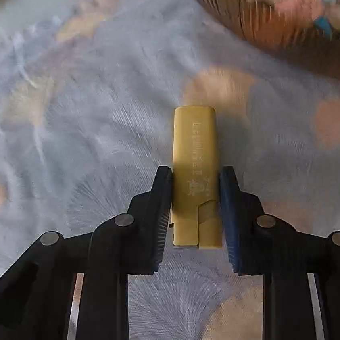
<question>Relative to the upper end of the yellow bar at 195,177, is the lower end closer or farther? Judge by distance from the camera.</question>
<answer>closer</answer>
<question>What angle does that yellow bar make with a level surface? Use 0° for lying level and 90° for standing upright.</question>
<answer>3 degrees</answer>
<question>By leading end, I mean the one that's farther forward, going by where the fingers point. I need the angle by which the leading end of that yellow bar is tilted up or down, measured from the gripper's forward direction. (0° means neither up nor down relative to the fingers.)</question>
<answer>up by 44 degrees</answer>
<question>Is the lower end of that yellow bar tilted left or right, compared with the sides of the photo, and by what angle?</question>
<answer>right by 1 degree</answer>
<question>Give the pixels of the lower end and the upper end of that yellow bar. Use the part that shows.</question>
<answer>195,248 and 194,106</answer>
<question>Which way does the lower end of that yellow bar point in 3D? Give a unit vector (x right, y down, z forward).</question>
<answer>x=-0.03, y=0.95, z=-0.30</answer>
